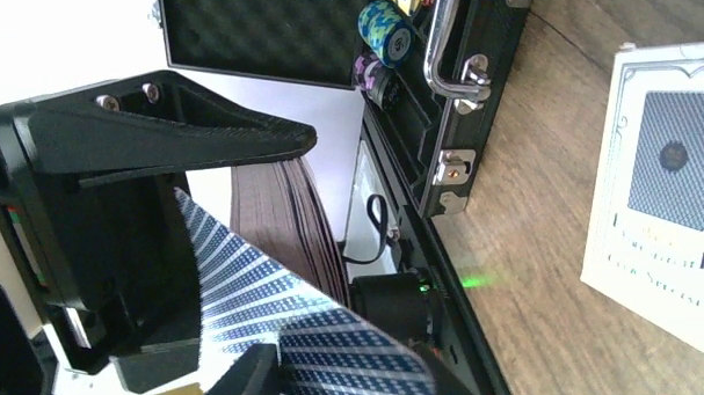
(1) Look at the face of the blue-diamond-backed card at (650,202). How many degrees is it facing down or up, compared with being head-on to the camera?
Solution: 3 degrees down
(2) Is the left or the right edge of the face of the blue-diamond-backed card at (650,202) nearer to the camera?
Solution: right
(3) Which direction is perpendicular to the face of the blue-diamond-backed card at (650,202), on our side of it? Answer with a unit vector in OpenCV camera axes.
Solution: (-0.98, 0.04, -0.22)
